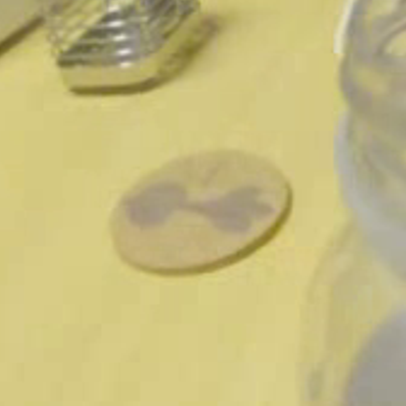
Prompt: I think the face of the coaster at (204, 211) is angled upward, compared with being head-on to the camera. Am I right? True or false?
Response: True.

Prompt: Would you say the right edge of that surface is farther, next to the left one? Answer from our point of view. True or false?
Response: False.

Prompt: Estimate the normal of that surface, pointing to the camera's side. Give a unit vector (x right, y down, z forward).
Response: [-0.32, -0.74, -0.60]

